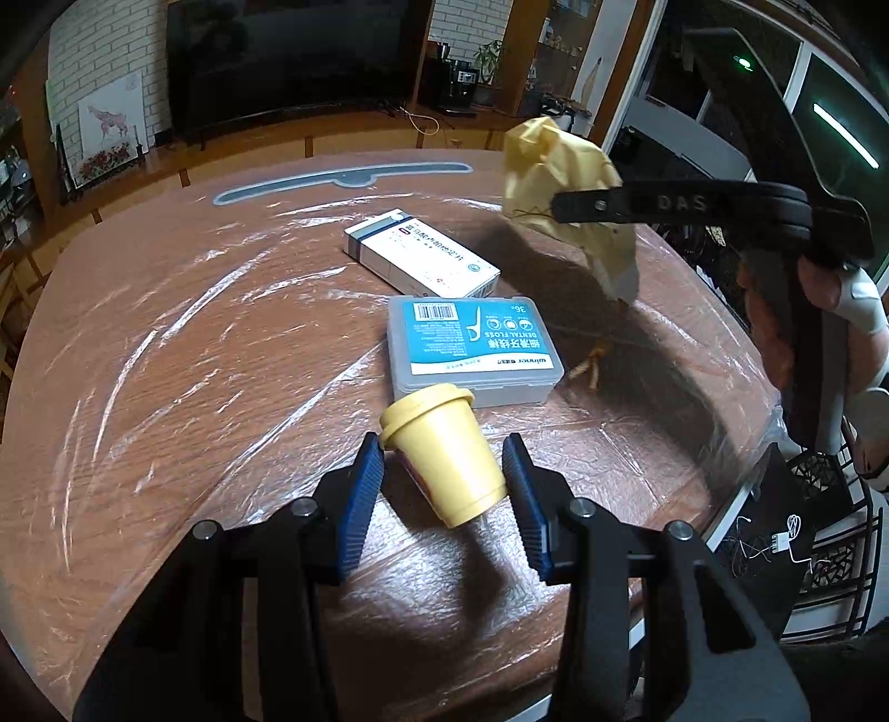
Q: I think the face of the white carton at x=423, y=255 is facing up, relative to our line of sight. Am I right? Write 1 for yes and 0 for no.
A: 1
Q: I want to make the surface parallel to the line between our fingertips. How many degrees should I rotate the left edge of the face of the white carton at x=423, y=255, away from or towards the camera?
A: turn it 8 degrees away from the camera
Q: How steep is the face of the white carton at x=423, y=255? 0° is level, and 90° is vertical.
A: 1 degree
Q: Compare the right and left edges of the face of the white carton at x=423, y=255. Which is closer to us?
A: the left edge
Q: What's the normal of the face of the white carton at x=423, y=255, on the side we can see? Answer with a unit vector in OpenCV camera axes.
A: [0.17, -0.58, -0.80]
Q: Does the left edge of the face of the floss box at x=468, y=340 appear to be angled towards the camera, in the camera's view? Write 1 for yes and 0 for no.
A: 1
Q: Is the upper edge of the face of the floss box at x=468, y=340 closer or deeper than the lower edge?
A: deeper
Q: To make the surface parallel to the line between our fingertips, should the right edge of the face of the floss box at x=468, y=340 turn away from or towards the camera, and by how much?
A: turn it 9 degrees towards the camera
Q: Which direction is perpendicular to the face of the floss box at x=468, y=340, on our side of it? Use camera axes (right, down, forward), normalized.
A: [0.18, -0.58, -0.80]
